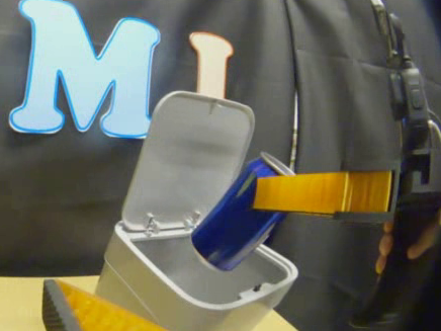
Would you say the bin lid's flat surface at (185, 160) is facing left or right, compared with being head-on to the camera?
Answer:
Right
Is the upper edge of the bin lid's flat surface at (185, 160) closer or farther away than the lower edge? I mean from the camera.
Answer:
Closer
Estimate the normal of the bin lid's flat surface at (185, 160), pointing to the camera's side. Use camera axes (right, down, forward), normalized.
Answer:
(0.68, 0.38, -0.63)
